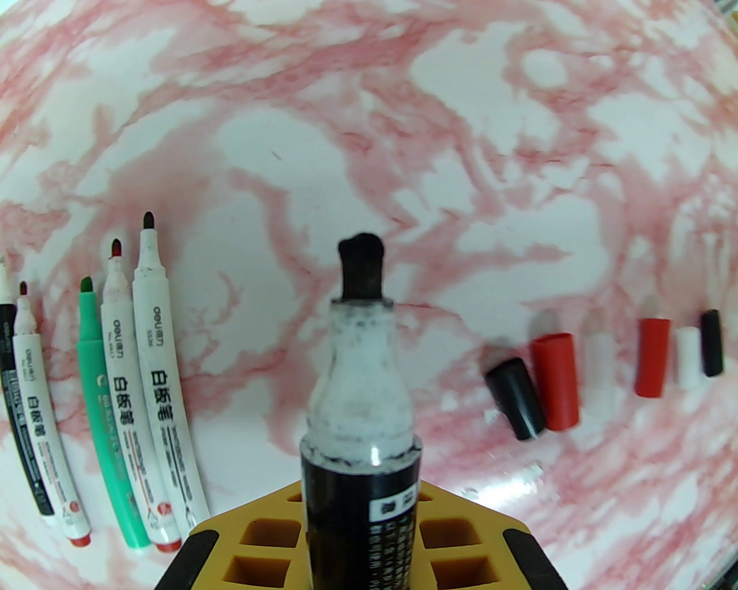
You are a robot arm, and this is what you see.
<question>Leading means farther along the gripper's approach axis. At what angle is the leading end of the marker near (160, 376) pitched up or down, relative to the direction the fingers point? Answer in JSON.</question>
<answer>{"direction": "up", "degrees": 59}</answer>
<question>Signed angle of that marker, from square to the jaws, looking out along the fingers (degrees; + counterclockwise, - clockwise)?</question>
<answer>9</answer>
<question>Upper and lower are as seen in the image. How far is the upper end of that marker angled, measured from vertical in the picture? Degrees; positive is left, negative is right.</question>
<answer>9</answer>
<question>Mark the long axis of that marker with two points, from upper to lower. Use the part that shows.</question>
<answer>(148, 211) and (198, 534)</answer>
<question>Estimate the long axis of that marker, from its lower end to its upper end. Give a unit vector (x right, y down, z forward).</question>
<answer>[-0.13, -0.99, 0.06]</answer>
